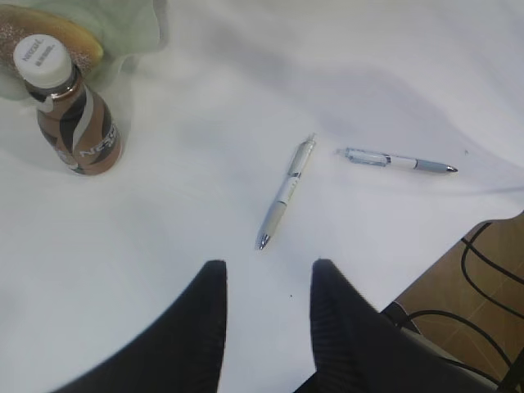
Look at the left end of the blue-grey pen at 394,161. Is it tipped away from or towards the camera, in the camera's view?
Towards.
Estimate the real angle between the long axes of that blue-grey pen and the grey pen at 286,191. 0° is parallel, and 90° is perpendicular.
70 deg.
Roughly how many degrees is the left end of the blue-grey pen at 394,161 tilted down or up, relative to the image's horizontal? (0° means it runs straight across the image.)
Up by 8 deg.
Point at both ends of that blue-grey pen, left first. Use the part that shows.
337,153 and 457,169
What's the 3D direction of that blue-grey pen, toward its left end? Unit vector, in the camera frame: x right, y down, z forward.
[-0.99, -0.12, -0.11]
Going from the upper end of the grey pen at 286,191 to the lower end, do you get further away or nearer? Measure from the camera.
Nearer.
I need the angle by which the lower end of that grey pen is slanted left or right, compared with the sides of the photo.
Left by 25 deg.
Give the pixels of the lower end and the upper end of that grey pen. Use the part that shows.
259,249 and 312,134
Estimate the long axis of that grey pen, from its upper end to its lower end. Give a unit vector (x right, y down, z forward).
[-0.41, 0.85, -0.32]
